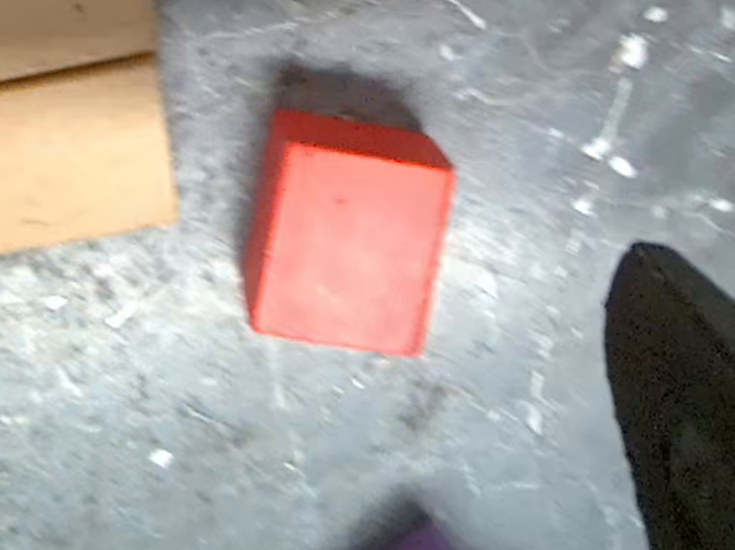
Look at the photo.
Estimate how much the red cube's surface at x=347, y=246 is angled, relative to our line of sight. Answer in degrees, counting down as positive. 28
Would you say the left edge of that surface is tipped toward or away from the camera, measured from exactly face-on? toward the camera
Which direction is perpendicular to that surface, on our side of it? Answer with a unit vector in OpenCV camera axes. (0.24, 0.48, -0.84)
